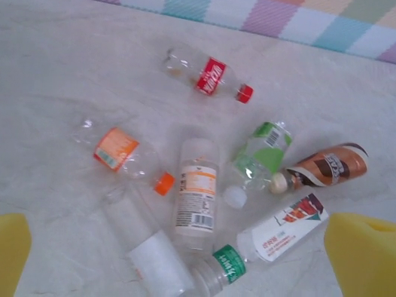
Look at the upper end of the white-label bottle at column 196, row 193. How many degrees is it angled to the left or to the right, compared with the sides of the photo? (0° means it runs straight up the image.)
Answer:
2° to the right
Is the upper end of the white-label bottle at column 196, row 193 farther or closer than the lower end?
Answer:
Farther
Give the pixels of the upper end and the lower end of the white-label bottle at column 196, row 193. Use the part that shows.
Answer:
column 198, row 138 and column 193, row 253
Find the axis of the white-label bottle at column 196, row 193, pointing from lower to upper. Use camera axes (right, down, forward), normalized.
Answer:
(0.04, -0.92, 0.39)
